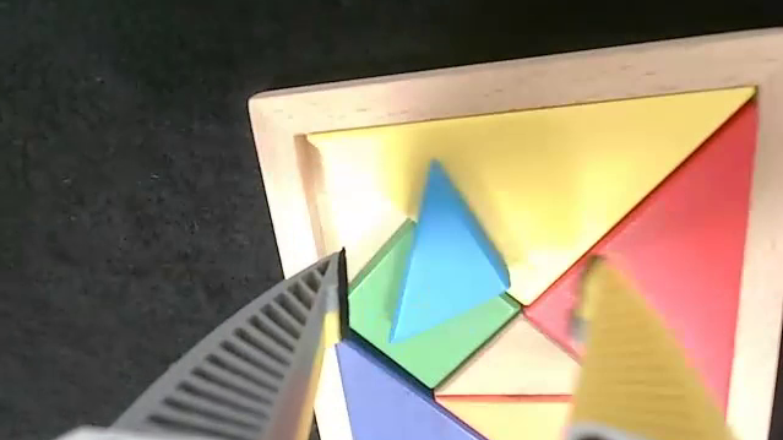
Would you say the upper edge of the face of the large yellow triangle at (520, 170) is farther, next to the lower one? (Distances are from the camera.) no
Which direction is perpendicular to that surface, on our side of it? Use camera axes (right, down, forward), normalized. (-0.14, 0.40, -0.90)
